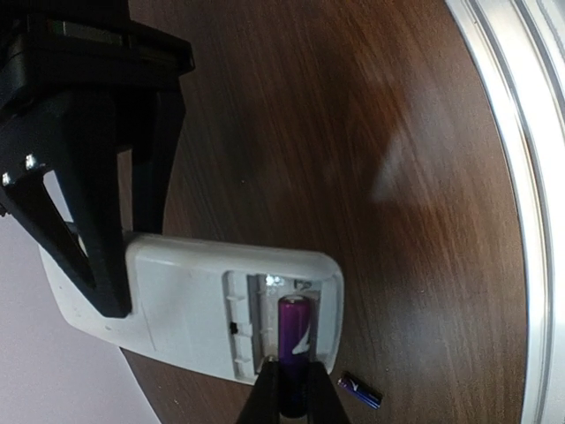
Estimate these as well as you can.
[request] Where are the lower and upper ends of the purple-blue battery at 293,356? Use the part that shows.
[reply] 291,417 and 295,295
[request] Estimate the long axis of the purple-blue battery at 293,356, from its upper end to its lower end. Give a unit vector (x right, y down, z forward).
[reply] (-0.02, 0.99, 0.10)
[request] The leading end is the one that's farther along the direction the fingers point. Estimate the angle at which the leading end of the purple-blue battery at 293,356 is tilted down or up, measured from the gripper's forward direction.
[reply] 73° up
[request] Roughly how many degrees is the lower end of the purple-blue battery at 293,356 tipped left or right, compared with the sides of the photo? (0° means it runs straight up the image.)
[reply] 2° left
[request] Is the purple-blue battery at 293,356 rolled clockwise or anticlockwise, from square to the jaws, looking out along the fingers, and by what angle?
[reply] 1° clockwise
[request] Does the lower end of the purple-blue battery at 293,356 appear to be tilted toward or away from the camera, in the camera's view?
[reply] away
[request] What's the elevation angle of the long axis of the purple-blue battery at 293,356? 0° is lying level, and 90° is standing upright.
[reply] 7°
